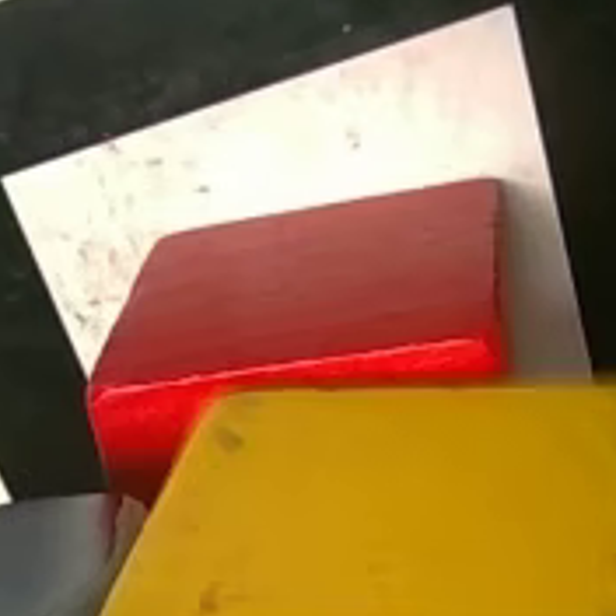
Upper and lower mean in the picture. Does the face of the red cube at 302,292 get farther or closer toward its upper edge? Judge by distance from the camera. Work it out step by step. Normal (right, down, forward): [-0.19, -0.90, -0.40]
Result: farther
